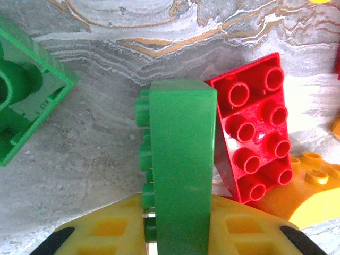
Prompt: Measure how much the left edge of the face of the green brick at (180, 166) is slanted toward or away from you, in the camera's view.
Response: Toward me by 6°

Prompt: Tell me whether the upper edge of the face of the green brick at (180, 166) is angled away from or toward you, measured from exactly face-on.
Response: Toward me

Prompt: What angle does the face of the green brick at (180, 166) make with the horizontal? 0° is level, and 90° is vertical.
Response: 15°

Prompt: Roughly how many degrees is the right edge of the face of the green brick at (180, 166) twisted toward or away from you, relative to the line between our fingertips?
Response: Away from me by 4°

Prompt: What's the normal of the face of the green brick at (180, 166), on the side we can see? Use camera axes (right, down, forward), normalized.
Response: (0.04, 0.32, -0.95)

